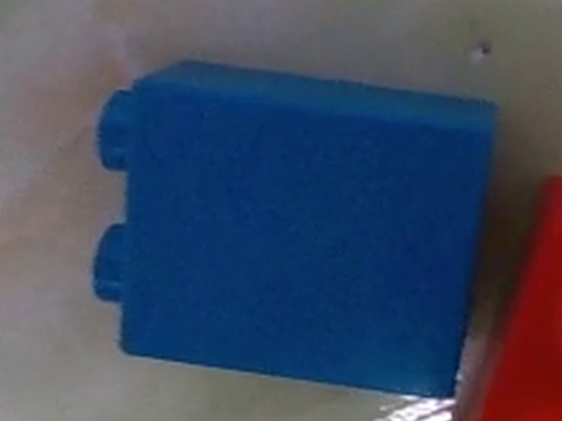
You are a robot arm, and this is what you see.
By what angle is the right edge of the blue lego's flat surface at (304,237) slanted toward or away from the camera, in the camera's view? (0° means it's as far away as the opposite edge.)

13° toward

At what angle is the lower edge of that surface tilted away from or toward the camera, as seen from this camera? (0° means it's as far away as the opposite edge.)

18° away

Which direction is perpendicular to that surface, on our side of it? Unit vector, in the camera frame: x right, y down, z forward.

x=-0.24, y=0.28, z=-0.93

